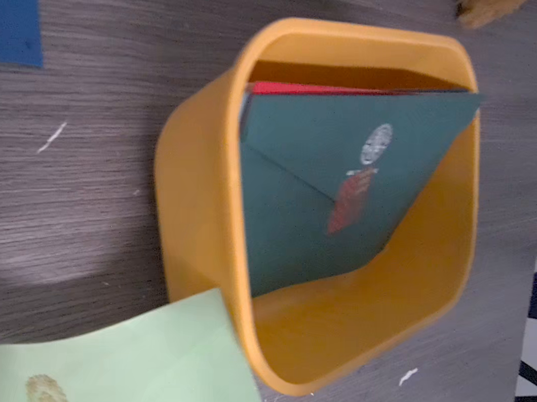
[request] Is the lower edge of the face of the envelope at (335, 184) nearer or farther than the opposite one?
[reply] farther
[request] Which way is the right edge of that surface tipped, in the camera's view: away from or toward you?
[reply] away
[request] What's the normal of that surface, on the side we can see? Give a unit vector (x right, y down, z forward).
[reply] x=0.75, y=0.34, z=-0.56
